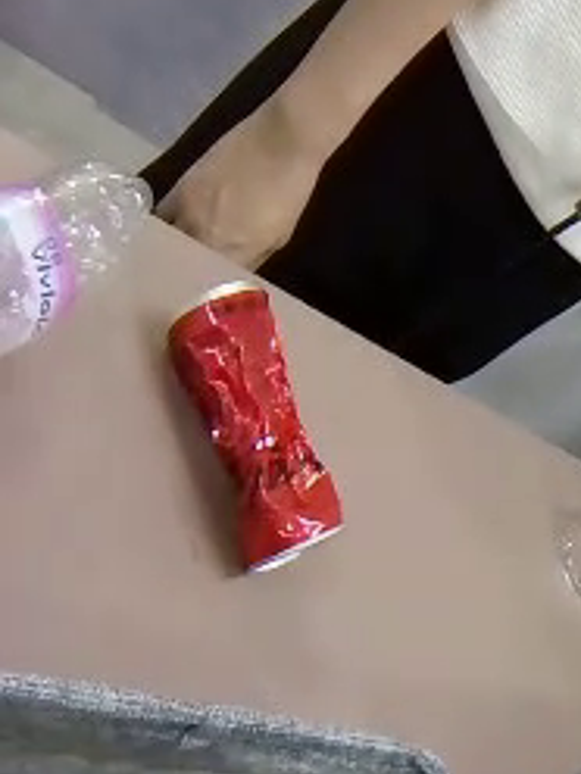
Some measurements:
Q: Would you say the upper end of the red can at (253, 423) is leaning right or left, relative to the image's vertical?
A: left
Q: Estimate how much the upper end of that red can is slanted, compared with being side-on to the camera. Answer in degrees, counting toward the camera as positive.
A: -14
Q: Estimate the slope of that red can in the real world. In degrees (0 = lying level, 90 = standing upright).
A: 3°
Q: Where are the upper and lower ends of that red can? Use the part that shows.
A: (209, 293) and (305, 551)
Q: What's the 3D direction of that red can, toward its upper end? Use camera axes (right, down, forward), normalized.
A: x=-0.38, y=-0.89, z=0.26
